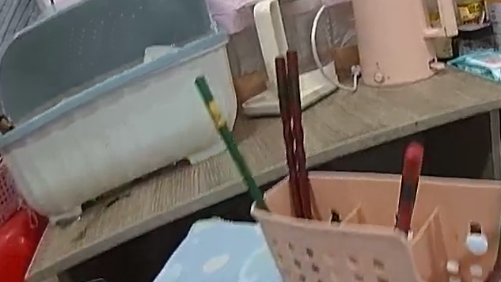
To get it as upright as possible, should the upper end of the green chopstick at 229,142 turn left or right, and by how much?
Turn it right by 6°

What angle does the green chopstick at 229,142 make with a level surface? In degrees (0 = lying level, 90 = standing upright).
84°

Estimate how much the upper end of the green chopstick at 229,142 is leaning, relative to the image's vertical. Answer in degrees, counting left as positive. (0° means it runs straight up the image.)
27

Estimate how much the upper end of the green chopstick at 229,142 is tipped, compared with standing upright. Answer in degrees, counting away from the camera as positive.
3

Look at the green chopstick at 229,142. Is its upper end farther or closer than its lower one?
Closer

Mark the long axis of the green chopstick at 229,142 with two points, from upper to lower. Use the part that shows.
197,77 and 263,207

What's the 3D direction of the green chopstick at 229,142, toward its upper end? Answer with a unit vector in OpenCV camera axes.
x=-0.44, y=-0.87, z=-0.23

